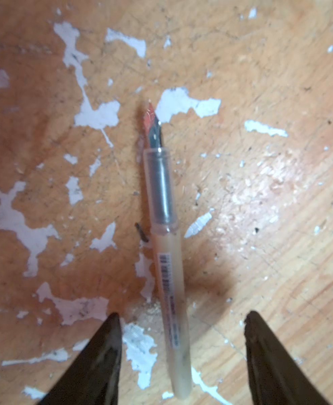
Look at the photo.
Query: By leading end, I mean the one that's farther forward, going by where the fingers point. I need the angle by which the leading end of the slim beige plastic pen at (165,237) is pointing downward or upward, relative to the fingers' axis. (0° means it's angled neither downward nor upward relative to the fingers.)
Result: Upward by 74°
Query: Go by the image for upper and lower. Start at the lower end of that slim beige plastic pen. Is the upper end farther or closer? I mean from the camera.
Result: Closer
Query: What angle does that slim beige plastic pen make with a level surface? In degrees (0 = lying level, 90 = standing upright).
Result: 3°
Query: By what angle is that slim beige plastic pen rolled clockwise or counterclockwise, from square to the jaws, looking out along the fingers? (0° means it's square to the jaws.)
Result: Counterclockwise by 6°
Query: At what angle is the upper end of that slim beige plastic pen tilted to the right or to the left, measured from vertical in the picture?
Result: To the left by 6°
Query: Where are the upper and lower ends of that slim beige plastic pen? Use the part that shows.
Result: (150,103) and (183,398)
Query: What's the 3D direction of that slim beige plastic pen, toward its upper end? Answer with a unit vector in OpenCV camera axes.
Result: x=-0.11, y=-0.97, z=-0.20
